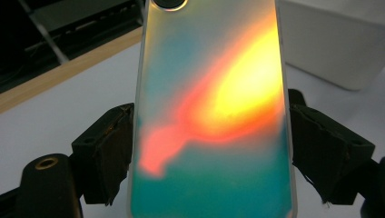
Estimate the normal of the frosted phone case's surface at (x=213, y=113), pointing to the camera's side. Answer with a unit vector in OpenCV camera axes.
[-0.02, -0.20, -0.98]
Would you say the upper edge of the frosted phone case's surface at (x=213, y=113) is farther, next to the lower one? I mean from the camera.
Yes
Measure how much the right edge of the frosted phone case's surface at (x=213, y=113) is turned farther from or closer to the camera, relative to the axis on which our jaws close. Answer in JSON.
{"direction": "closer", "degrees": 1}
